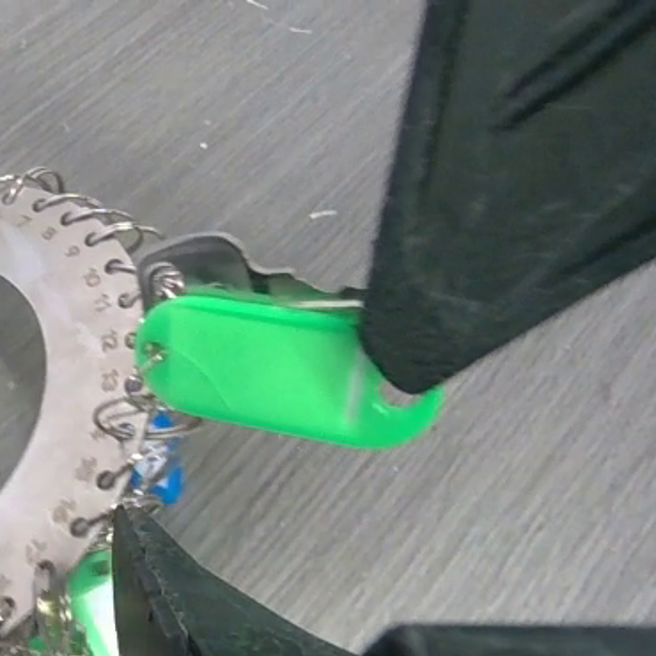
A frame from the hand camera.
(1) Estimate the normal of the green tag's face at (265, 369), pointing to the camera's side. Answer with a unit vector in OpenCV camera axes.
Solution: [-0.12, 0.24, -0.96]
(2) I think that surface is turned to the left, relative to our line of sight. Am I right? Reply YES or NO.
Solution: YES
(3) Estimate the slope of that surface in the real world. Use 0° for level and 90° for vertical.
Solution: 53 degrees
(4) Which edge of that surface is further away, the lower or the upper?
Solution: Lower
